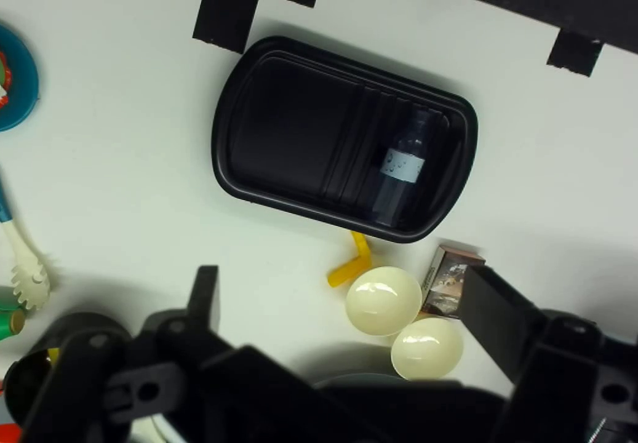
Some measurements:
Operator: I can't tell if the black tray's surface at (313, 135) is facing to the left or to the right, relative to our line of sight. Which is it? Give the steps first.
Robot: Normal (right, down, forward): [0.18, 0.31, -0.93]
Result: Right.
